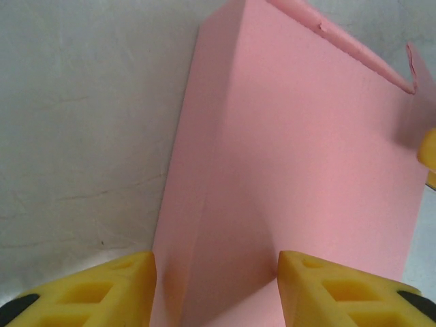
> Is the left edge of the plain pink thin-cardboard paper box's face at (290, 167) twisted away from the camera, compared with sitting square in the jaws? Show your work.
Normal (right, down, forward): [0.52, 0.10, -0.85]
Line between the fingertips: [1.00, -0.01, 0.01]
Result: No
